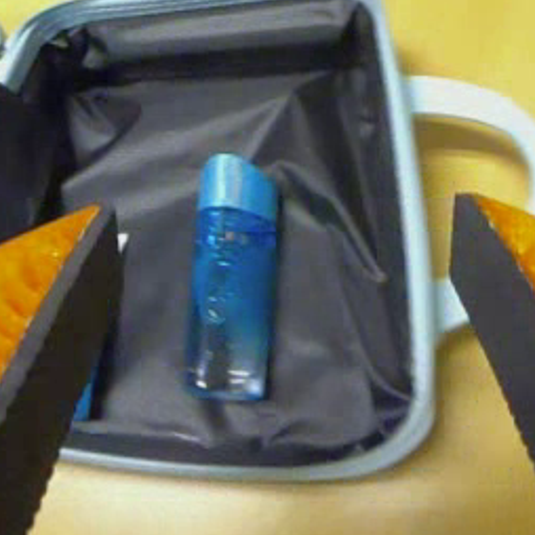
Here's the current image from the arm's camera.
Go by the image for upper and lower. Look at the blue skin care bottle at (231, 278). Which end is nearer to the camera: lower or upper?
The lower end.
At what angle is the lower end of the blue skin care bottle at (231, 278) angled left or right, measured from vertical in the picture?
Left by 3°.
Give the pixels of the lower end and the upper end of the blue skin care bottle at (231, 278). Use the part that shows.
(225, 399) and (238, 154)
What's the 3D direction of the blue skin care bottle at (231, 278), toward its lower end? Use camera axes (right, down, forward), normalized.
(-0.02, 0.96, -0.27)
